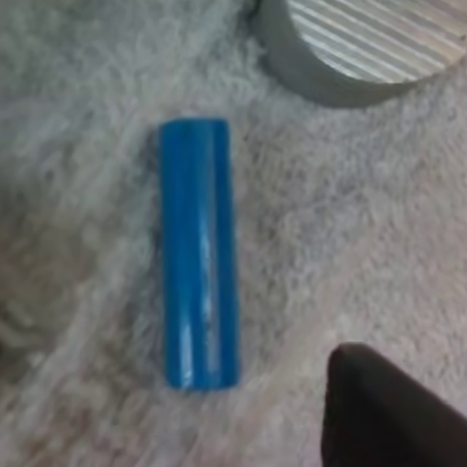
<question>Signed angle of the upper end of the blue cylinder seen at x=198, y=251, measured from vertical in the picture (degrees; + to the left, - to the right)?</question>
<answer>2</answer>
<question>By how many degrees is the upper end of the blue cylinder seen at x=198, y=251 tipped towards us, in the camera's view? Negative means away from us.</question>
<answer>-2</answer>
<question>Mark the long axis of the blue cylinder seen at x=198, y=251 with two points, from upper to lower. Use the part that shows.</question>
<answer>x=193, y=118 and x=204, y=390</answer>
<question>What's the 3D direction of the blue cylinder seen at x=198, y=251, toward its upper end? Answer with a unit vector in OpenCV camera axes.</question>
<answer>(-0.04, -1.00, 0.05)</answer>
